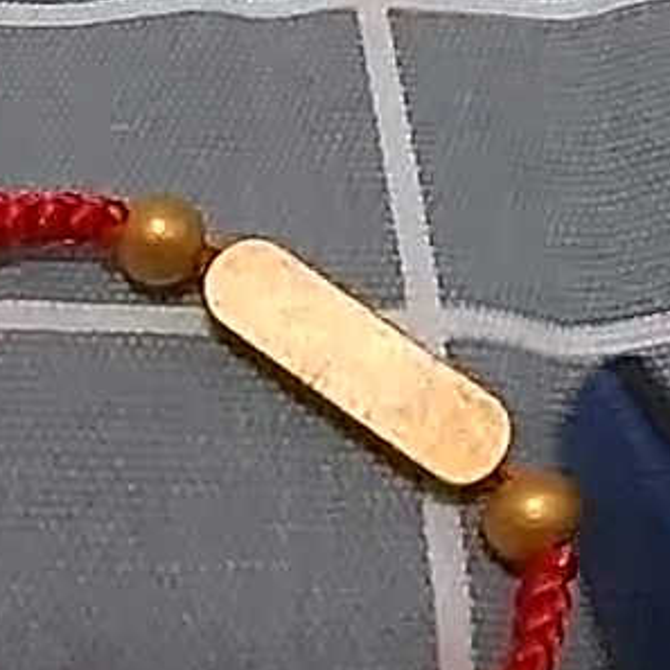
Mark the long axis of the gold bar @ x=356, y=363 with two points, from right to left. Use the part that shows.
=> x=501, y=466 and x=211, y=259
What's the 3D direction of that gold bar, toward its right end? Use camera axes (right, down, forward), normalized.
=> (0.80, 0.58, -0.15)
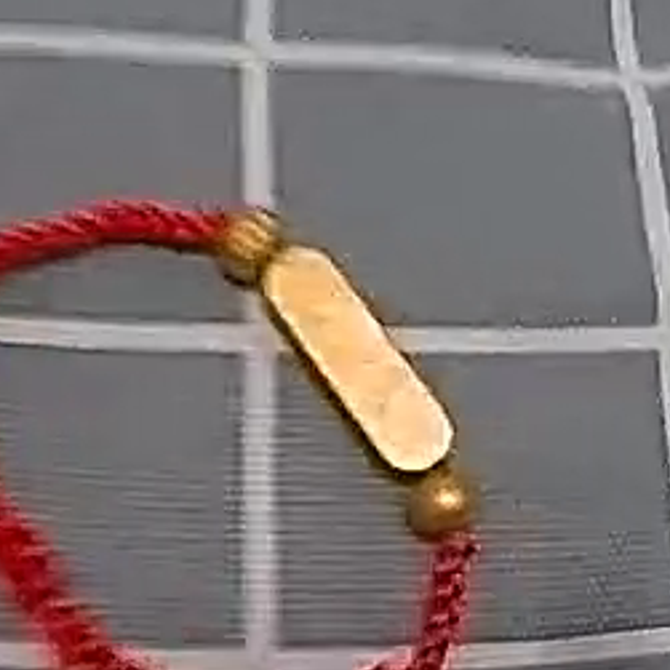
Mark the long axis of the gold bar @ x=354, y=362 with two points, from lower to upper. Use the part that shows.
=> x=435, y=471 and x=274, y=253
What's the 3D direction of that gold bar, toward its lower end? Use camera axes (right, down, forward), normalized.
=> (0.58, 0.78, -0.22)
